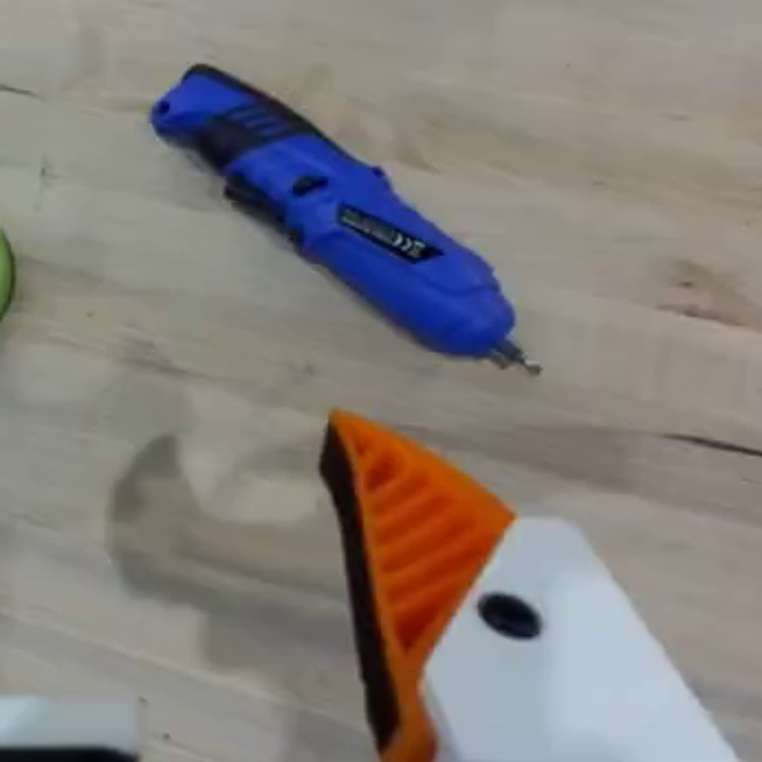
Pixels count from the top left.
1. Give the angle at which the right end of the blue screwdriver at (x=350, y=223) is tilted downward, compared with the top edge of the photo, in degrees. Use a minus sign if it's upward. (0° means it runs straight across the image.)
38
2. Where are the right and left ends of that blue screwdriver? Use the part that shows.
(x=540, y=371) and (x=170, y=83)
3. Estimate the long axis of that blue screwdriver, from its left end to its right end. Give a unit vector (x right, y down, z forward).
(0.75, 0.66, 0.01)
